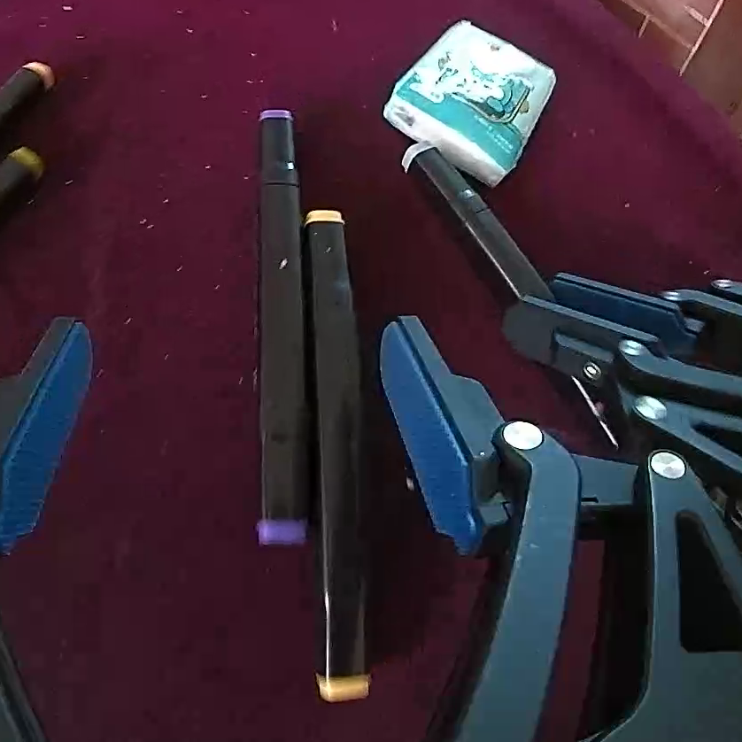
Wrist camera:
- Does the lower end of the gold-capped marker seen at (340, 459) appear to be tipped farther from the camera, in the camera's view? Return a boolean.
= False
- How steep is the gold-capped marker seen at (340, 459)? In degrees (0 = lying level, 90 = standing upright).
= 4 degrees
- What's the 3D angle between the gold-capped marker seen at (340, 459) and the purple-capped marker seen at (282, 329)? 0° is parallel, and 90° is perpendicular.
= 4 degrees
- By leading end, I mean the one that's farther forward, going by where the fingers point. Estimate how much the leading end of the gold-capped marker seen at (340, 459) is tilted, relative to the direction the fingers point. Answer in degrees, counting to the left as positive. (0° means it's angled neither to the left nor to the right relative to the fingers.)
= -3
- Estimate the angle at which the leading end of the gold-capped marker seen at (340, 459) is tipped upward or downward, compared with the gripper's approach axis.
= 34 degrees up
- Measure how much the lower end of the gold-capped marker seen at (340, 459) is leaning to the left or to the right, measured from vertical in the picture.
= 2 degrees right
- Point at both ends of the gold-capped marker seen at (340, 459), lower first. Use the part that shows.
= (340, 701) and (324, 210)
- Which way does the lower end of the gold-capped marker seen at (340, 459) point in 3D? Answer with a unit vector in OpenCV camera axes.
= [0.09, 0.93, -0.35]
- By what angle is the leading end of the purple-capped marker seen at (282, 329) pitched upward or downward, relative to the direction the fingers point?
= 38 degrees up
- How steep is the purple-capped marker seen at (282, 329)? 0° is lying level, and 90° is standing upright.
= 1 degree
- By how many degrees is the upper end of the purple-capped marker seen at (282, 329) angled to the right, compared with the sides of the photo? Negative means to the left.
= -2
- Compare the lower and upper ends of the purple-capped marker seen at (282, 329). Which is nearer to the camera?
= Lower
